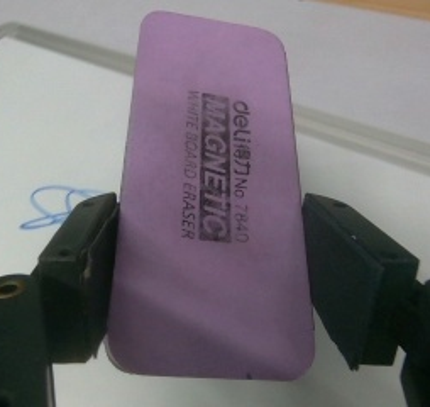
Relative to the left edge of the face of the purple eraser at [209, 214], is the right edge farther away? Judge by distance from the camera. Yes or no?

yes

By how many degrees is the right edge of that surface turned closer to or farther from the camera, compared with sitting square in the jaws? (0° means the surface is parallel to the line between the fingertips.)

5° farther from the camera

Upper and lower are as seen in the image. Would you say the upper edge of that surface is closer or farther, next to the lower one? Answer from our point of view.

farther

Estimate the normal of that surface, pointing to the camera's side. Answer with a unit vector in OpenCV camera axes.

(0.20, -0.34, -0.92)

